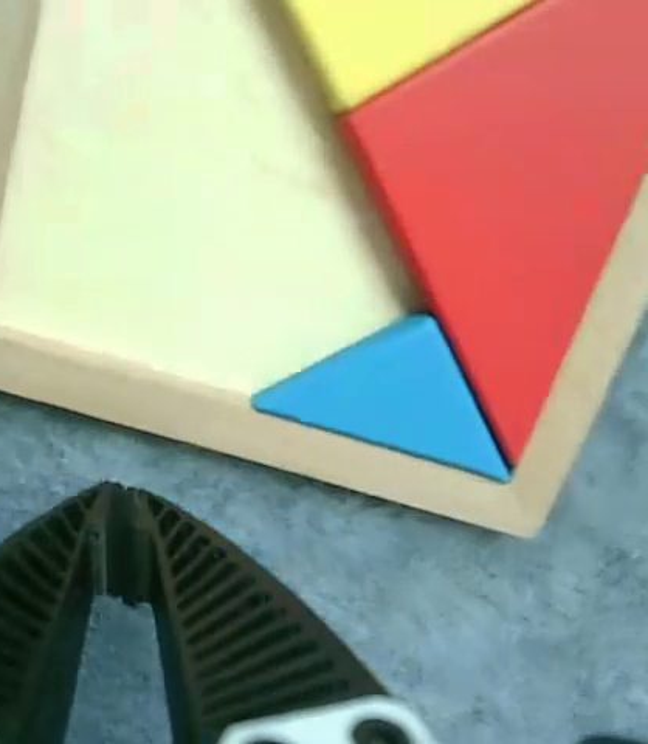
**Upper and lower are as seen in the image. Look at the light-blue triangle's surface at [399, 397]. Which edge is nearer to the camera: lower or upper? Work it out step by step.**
Normal (right, down, forward): x=0.15, y=0.34, z=-0.93
Result: Upper.

